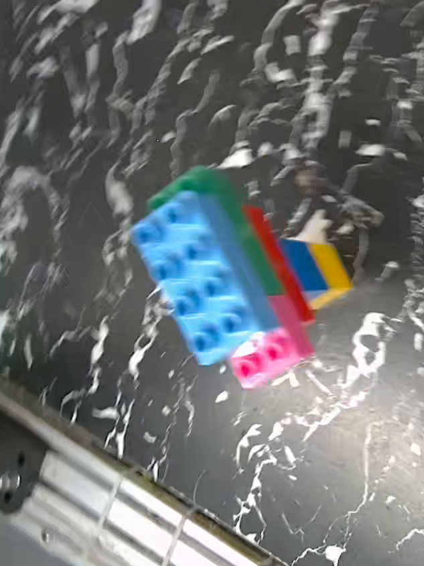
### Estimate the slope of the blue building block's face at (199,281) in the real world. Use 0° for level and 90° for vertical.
2°.

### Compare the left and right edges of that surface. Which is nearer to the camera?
Right.

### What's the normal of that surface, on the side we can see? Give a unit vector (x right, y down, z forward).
(-0.57, 0.01, -0.82)

